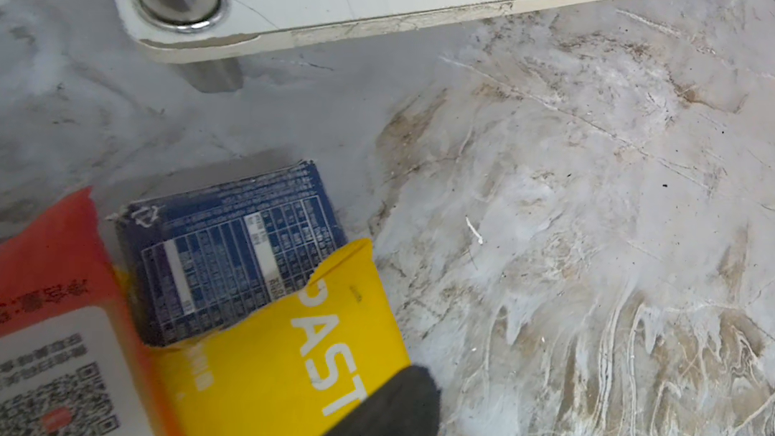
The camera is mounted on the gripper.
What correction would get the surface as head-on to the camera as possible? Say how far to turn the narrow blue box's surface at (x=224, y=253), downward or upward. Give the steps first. Normal (right, down, forward): (0.04, -0.16, -0.99)
Result: turn it downward by 7°
